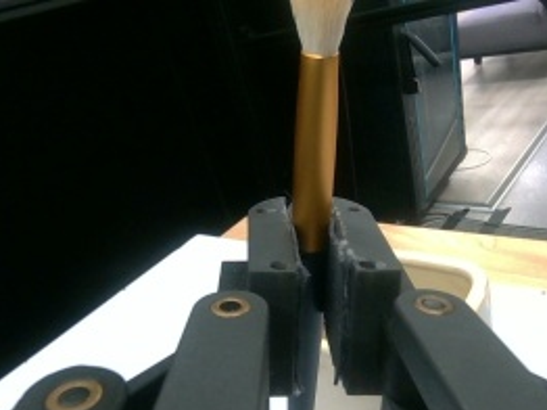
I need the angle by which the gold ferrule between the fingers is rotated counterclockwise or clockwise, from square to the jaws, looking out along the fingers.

CW by 1°

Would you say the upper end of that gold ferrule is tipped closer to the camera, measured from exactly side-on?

Yes

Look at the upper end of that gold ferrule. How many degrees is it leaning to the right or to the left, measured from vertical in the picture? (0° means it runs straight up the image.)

Right by 3°

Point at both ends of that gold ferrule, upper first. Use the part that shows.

column 320, row 55 and column 310, row 251

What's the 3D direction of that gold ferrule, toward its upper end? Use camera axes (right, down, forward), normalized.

[0.02, -0.96, -0.26]

